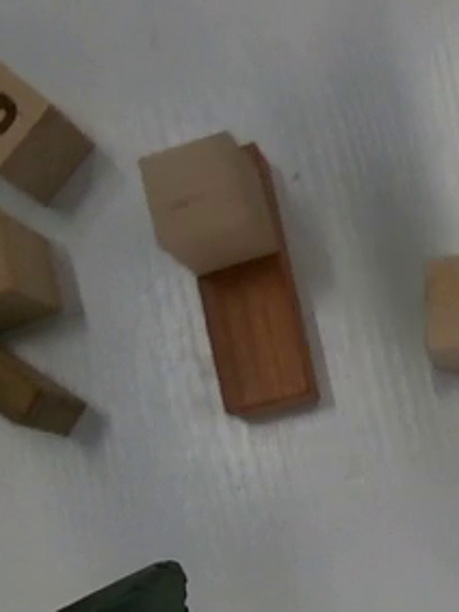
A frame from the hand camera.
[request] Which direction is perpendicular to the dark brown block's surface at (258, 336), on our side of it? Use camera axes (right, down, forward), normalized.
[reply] x=-0.35, y=-0.25, z=-0.90
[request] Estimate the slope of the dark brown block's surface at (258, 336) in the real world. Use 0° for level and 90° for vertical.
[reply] 1 degree
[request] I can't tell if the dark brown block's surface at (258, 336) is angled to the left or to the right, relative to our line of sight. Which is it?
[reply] left
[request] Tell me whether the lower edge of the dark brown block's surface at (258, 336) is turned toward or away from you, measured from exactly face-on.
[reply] toward
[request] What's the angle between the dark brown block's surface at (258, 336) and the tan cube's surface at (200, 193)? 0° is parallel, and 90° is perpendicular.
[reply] 2 degrees
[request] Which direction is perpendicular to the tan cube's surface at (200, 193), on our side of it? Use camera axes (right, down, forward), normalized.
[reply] x=-0.32, y=-0.26, z=-0.91
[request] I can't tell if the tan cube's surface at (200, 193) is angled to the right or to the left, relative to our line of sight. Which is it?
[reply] left
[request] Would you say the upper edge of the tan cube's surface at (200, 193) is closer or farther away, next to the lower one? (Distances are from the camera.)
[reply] farther away
